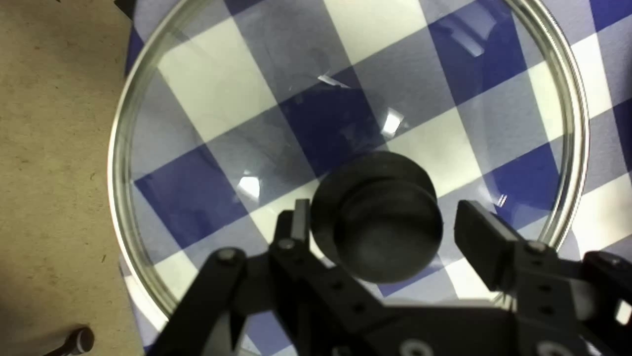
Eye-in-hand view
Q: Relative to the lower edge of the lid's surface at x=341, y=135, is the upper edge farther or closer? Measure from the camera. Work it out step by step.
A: Normal (right, down, forward): x=0.12, y=0.31, z=-0.94
Result: Closer
